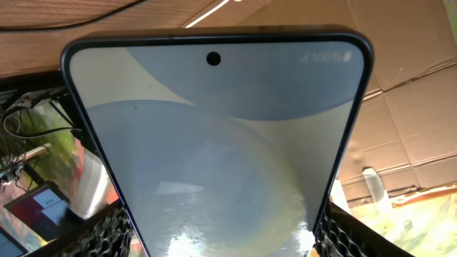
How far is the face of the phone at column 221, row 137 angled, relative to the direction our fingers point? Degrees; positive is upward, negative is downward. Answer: -6
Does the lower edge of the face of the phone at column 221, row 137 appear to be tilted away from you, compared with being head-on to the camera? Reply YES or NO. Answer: YES
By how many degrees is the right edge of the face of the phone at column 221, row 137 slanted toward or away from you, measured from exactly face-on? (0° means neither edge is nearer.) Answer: toward by 4°
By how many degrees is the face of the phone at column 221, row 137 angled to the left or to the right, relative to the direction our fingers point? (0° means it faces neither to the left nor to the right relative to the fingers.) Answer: left by 1°
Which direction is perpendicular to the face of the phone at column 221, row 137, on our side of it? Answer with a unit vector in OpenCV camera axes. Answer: x=-0.03, y=0.53, z=-0.85
